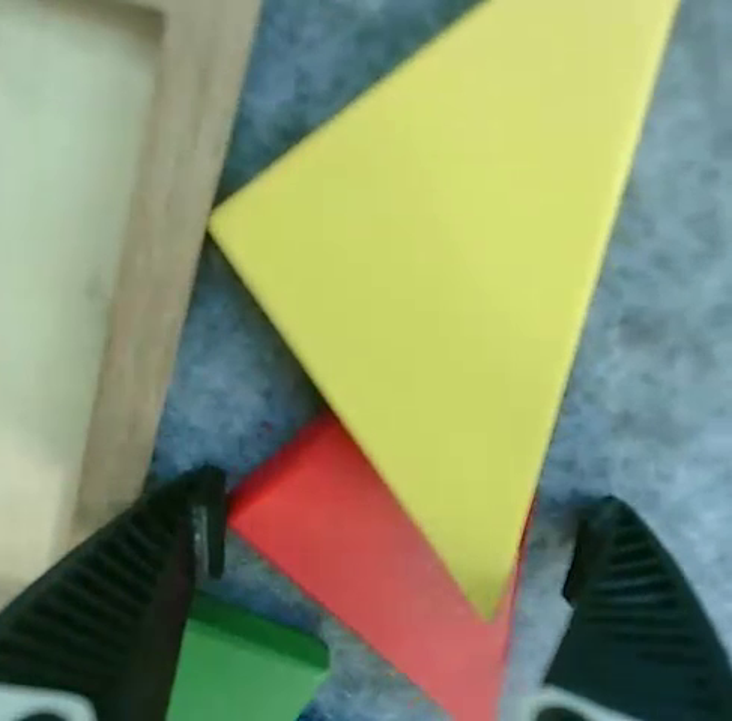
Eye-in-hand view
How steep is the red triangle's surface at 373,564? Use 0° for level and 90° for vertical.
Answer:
4°
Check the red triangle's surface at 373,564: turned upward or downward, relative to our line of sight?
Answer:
Down
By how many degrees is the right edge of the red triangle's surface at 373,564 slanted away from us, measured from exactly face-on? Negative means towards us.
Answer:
5
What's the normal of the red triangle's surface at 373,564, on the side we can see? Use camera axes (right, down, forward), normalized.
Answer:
(0.08, 0.40, -0.91)
